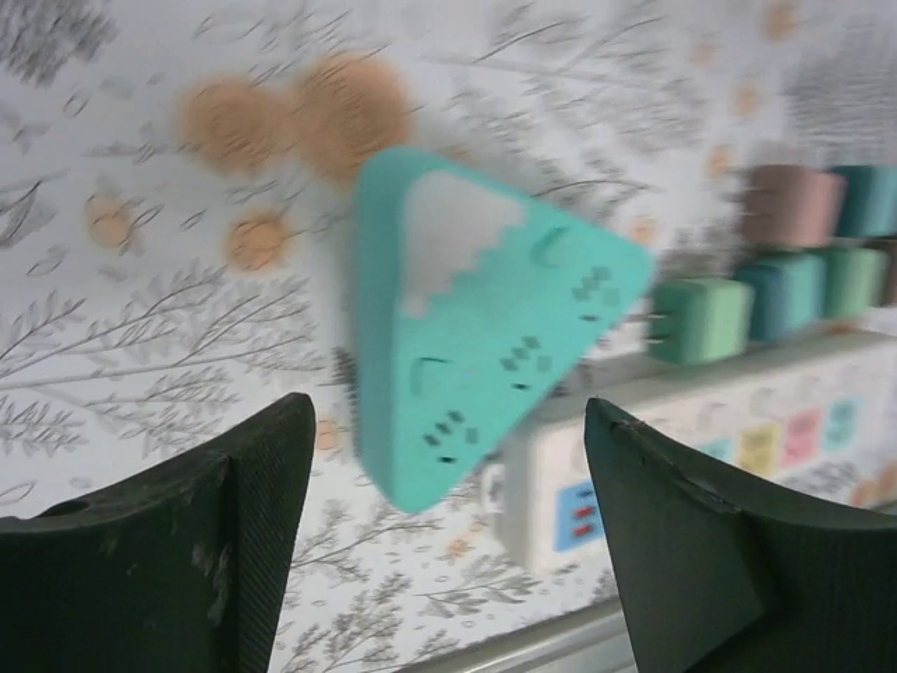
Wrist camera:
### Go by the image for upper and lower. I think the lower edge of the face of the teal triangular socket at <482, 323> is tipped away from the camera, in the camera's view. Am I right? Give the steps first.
Normal (right, down, forward): x=0.54, y=0.33, z=-0.78
Result: Yes

